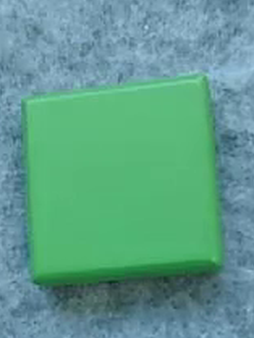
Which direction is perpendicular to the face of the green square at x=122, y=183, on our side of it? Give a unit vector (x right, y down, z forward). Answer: x=-0.19, y=-0.25, z=-0.95
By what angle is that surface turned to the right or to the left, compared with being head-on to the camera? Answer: 12 deg to the left
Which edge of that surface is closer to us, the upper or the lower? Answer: the lower edge
